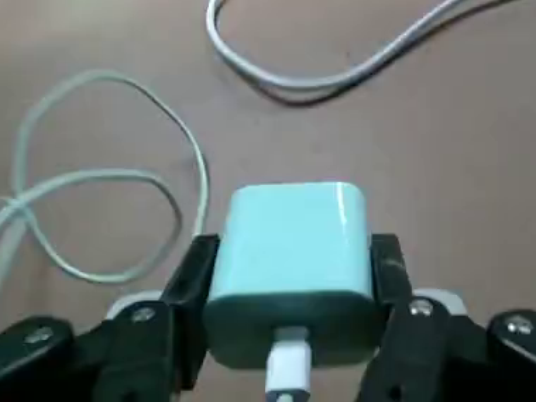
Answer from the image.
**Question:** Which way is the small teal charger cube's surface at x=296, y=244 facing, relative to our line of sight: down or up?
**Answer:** Up.

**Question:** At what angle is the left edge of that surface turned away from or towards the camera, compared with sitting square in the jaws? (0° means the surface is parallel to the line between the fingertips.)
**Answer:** Away from the camera by 2°.

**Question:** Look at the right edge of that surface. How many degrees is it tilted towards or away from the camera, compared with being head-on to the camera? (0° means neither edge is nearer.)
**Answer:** Towards the camera by 6°.

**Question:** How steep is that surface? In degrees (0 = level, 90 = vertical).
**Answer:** 19°.

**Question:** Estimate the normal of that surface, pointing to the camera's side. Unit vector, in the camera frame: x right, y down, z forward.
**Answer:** (-0.09, -0.78, -0.62)

